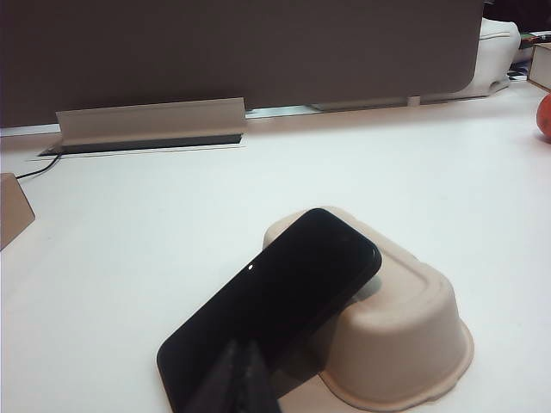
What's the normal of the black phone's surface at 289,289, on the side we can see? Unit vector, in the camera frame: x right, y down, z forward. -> (-0.36, -0.65, -0.67)
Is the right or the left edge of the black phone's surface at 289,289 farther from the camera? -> the left edge
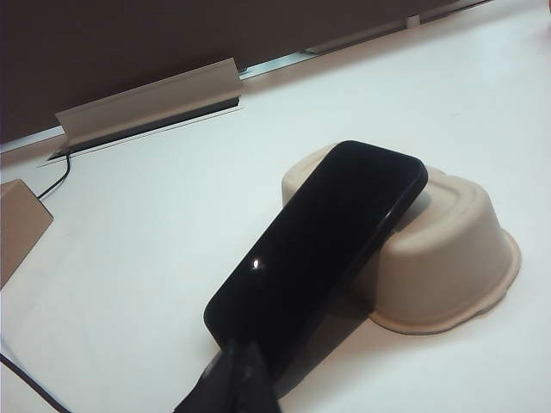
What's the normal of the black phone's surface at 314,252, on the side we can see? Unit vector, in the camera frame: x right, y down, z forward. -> (-0.49, -0.49, -0.72)
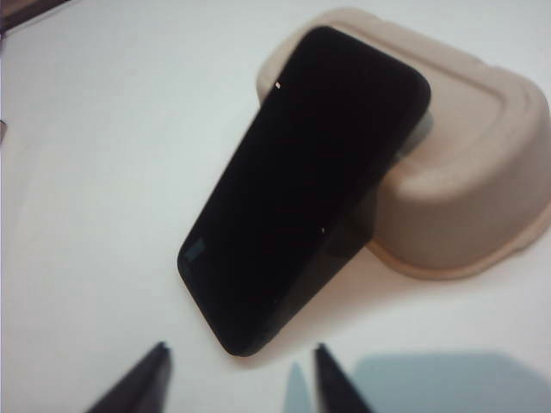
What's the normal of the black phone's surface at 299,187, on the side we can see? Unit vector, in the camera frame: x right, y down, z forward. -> (-0.62, -0.10, -0.78)
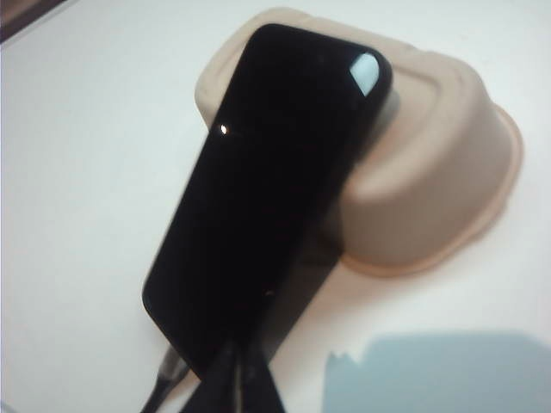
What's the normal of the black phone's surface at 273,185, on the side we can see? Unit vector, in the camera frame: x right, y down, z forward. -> (-0.52, -0.07, -0.85)
